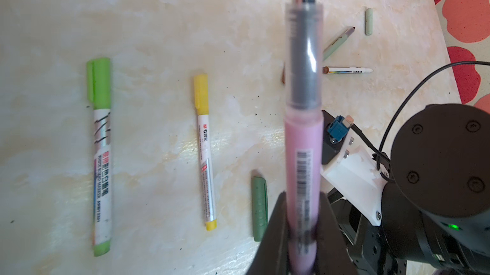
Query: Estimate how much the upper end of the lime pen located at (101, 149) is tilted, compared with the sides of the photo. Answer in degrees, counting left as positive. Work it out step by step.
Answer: Ends: upper (98, 57); lower (103, 254)
Result: 1
